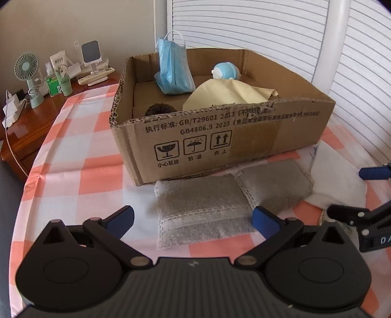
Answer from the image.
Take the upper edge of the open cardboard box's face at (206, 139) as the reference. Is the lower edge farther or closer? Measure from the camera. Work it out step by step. Normal (right, down, forward): [0.29, 0.70, -0.65]
Result: Farther.
